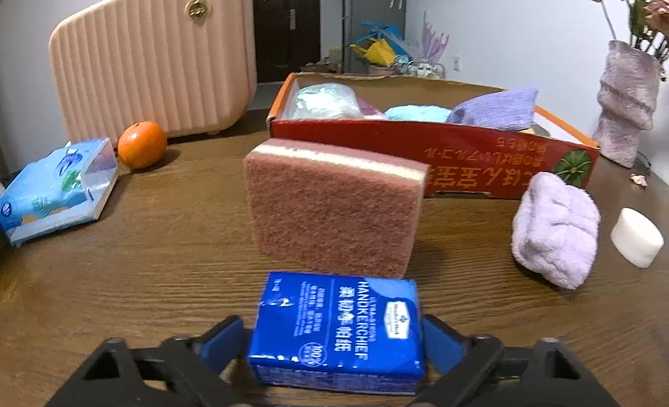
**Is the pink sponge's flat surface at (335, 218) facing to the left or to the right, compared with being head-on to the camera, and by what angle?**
left by 23 deg

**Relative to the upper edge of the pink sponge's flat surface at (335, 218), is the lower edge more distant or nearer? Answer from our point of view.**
more distant

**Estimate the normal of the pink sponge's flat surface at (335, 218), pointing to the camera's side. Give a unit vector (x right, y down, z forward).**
[-0.34, 0.47, -0.82]

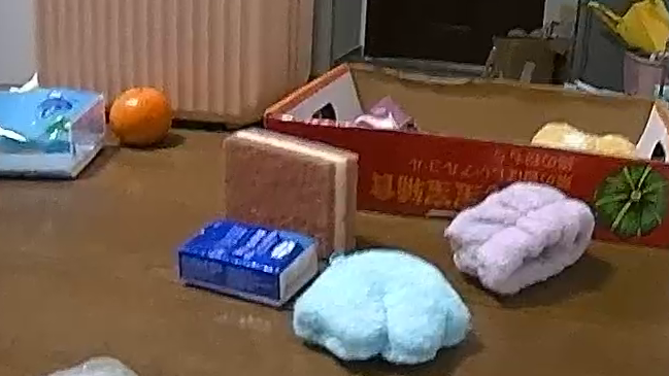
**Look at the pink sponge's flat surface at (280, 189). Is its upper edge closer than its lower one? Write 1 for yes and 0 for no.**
1

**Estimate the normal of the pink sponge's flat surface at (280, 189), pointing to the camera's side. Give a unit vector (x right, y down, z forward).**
[-0.61, 0.21, -0.77]

